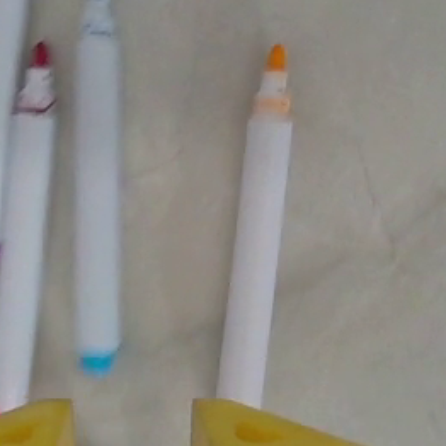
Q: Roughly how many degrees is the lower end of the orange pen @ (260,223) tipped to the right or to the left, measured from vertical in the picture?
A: to the left by 7 deg
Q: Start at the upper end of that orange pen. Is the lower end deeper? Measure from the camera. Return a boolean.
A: true
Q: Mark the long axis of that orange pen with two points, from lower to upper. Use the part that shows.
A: (237,403) and (282,45)
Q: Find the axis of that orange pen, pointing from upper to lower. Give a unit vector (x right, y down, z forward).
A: (-0.11, 0.97, 0.23)
